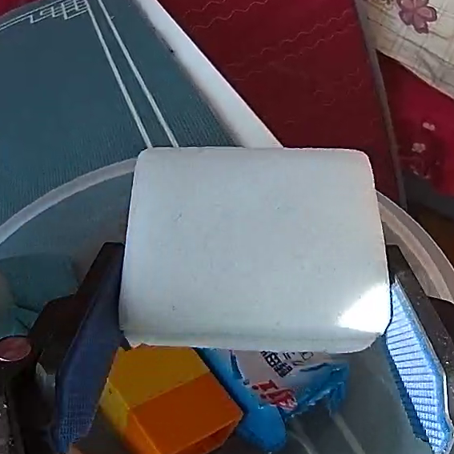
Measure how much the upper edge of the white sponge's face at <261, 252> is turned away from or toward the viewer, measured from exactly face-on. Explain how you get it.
Normal (right, down, forward): x=-0.02, y=-0.36, z=-0.93
Result: away by 18 degrees
